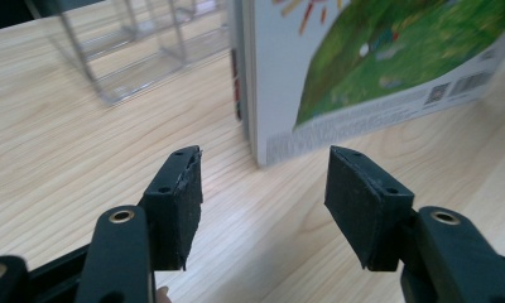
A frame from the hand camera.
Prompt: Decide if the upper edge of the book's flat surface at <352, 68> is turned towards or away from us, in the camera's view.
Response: towards us

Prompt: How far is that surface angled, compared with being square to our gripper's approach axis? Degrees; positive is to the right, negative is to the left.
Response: 21

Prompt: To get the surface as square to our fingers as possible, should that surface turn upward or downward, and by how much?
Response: turn it upward by 22 degrees

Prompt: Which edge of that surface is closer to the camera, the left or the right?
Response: the left edge

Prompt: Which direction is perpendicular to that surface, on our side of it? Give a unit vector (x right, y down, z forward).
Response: x=0.37, y=0.62, z=-0.69

